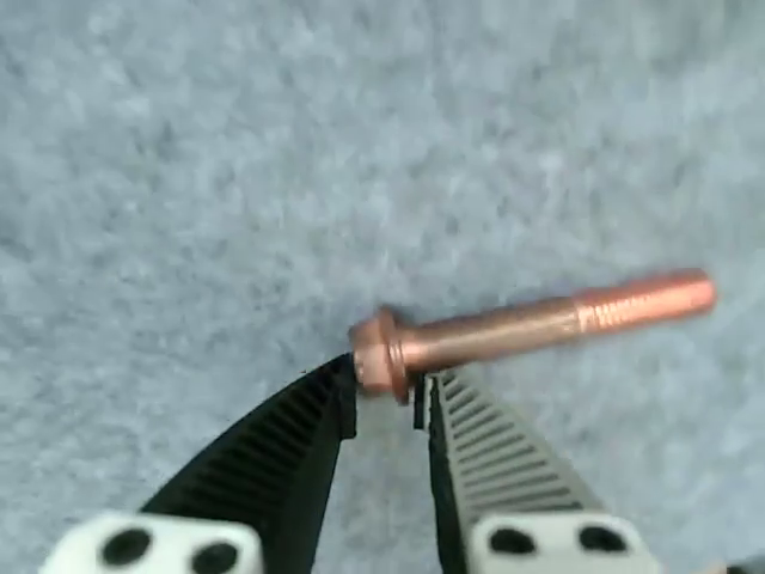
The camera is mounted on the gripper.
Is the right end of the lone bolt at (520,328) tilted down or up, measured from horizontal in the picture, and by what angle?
Up by 12 deg
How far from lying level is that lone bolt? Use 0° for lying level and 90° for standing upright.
2 deg
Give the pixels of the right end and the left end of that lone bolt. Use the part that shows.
(715,287) and (353,363)
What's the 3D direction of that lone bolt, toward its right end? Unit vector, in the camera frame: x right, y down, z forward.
x=0.98, y=-0.21, z=-0.01
